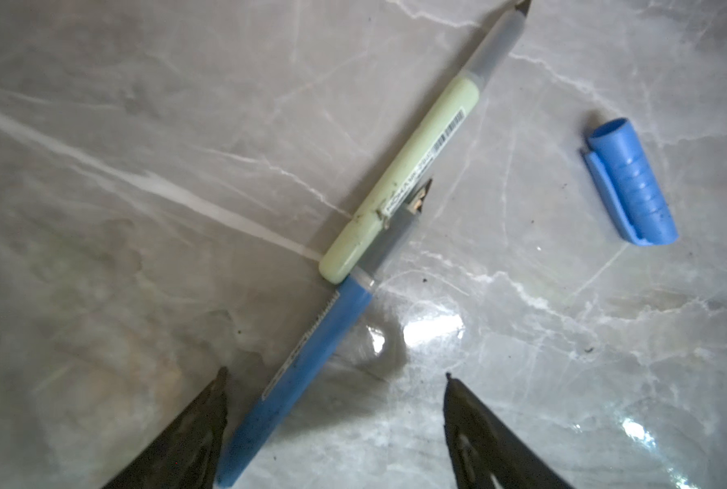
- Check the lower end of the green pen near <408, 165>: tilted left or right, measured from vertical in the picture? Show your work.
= Ends: lower <325, 278>; upper <530, 0>
Result: left
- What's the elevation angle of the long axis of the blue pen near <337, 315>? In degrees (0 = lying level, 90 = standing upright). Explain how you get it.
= Ends: upper <431, 180>; lower <218, 486>
Axis, lower to upper (right, down, forward): (0.59, -0.79, 0.15)
Up: (0.30, 0.12, -0.95)
Result: 3 degrees
